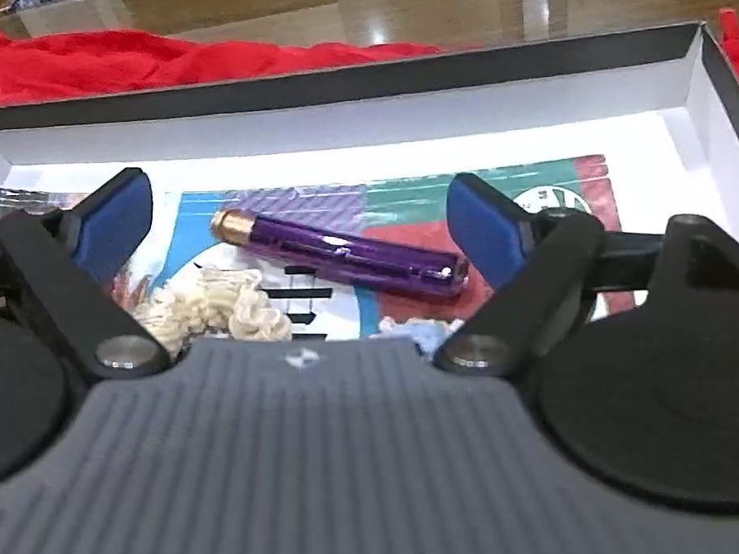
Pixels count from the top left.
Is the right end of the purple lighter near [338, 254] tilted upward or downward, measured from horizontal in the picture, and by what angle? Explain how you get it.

Ends: right [466, 283]; left [212, 218]
Result: 14° downward

